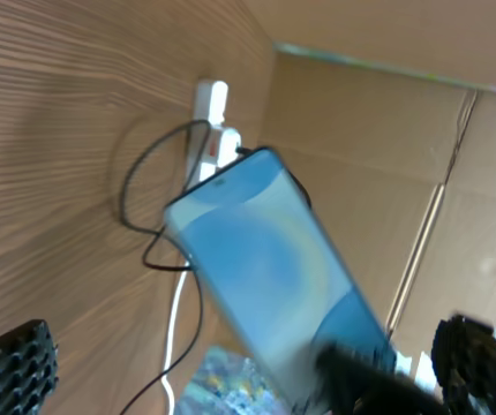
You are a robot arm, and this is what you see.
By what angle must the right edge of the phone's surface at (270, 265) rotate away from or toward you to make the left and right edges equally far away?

Turn it toward me by 15 degrees

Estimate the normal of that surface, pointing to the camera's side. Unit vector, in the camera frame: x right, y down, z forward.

[0.20, -0.01, -0.98]

